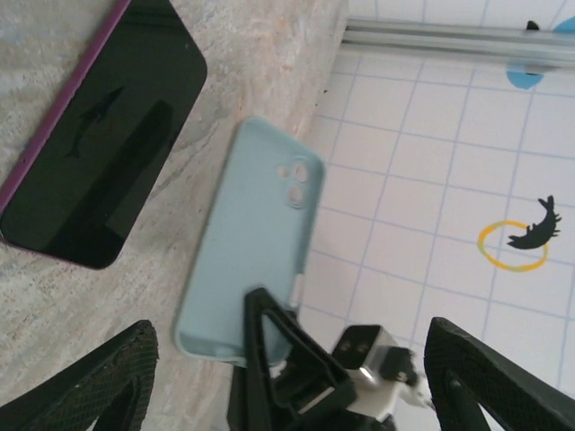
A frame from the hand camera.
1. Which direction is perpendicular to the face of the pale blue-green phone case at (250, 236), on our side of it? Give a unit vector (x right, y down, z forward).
(0.61, -0.11, -0.79)
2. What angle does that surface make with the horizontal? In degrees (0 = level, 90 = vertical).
38 degrees
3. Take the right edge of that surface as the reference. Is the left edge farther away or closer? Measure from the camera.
closer
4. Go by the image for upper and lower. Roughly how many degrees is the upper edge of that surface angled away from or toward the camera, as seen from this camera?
4 degrees away
